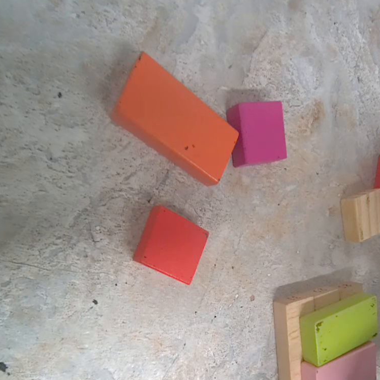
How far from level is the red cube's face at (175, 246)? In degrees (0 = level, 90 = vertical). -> 1 degree
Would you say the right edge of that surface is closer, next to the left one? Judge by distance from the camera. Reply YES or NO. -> NO
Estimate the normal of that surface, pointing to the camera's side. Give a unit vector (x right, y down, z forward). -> (0.39, -0.10, -0.92)
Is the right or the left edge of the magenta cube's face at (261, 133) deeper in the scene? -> right
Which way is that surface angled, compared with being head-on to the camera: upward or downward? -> up
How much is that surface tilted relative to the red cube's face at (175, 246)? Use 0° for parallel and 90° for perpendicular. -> 1 degree
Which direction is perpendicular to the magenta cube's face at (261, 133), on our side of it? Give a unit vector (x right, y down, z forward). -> (0.38, -0.10, -0.92)
